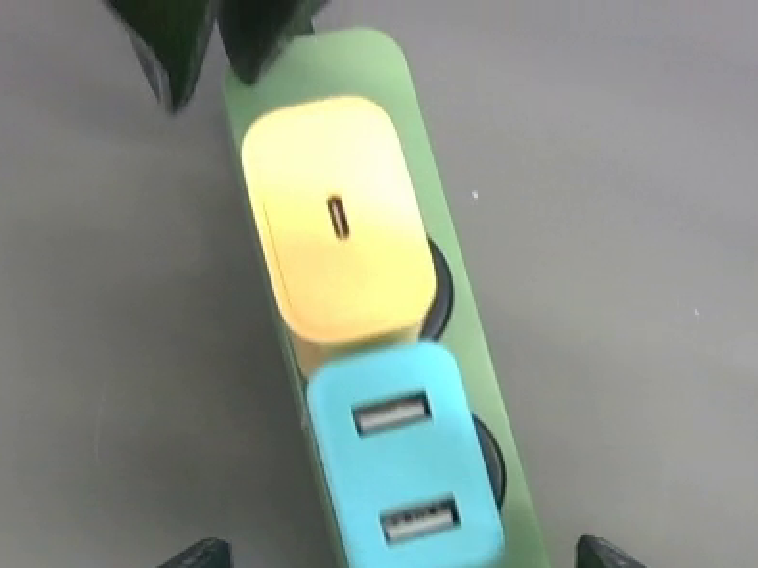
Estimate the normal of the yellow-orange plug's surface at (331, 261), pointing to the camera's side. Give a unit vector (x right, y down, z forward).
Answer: x=0.10, y=-0.35, z=-0.93
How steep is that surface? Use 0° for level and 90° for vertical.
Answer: 1 degree
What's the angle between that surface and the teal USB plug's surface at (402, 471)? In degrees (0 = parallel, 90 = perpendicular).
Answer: 3 degrees
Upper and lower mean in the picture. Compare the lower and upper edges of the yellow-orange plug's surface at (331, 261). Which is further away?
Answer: the upper edge
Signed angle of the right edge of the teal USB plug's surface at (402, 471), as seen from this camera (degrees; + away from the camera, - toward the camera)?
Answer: 6
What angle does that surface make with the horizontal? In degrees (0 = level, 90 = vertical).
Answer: 2 degrees
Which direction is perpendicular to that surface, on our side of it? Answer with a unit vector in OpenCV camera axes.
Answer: x=0.07, y=-0.31, z=-0.95
